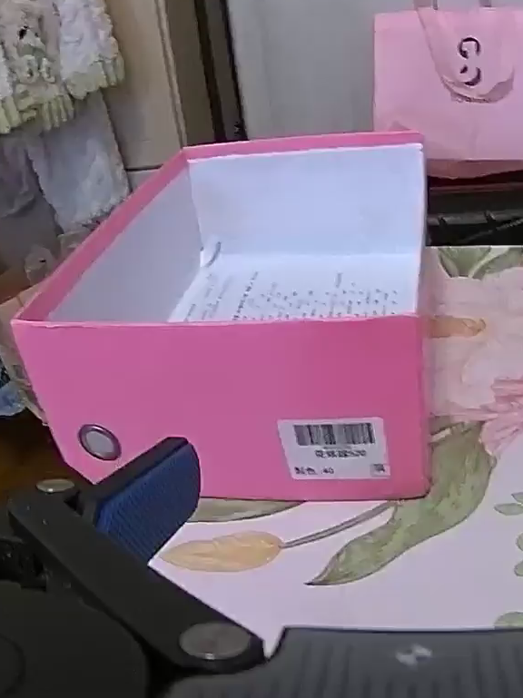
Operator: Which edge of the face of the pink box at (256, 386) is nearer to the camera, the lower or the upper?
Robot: Upper.
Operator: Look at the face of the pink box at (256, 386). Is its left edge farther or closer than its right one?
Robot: Farther.
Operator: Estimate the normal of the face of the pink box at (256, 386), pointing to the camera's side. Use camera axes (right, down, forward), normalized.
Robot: [-0.22, 0.56, -0.80]
